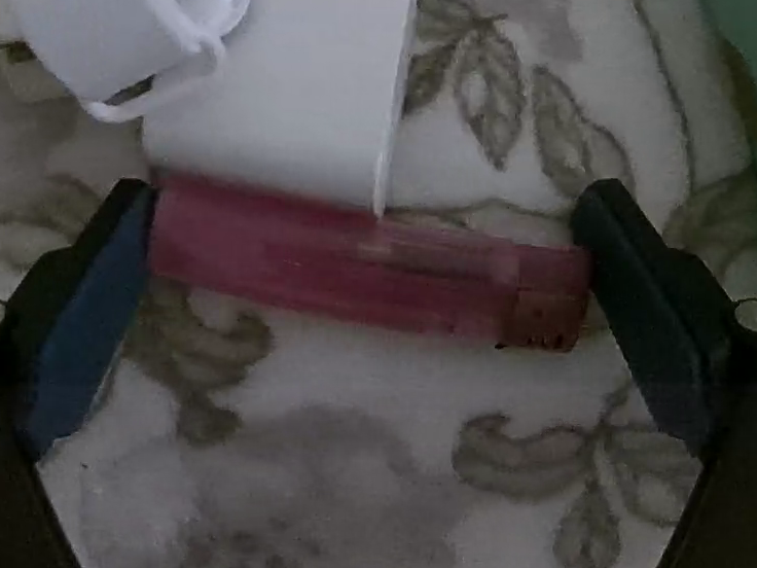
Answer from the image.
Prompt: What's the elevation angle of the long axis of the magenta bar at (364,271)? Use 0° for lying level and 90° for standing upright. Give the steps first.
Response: Ends: right (586,308); left (146,212)
Axis, left to right (right, down, forward): [0.97, 0.22, -0.06]
Up: [-0.04, 0.02, -1.00]
Result: 2 degrees

